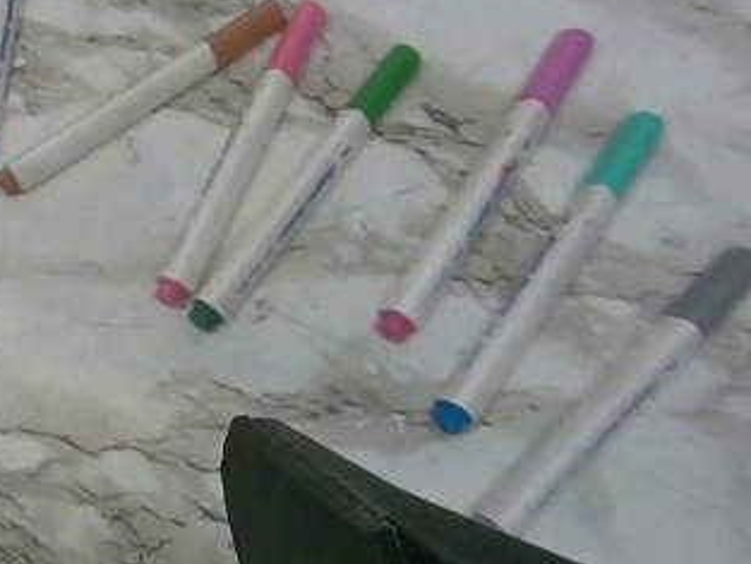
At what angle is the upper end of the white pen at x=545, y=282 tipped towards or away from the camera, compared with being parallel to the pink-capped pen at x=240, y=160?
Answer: 1° away from the camera.
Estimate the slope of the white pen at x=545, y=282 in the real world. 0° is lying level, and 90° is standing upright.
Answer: 1°.
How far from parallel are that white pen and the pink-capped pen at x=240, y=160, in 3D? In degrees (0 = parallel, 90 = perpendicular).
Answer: 8°.
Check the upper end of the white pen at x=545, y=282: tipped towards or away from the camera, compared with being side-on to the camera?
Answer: Away from the camera.
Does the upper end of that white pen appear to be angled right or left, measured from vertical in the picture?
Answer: Right.
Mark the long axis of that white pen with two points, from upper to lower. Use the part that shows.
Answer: x=653, y=113 and x=448, y=433
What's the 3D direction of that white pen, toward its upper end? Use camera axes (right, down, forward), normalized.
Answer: x=0.50, y=-0.81, z=0.30
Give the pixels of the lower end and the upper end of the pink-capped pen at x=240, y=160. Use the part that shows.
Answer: x=169, y=306 and x=316, y=3
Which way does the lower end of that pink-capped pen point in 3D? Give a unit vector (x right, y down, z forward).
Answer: x=-0.37, y=0.88, z=-0.30
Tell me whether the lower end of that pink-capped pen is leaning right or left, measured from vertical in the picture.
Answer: Left.
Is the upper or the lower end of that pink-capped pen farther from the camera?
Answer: The upper end.
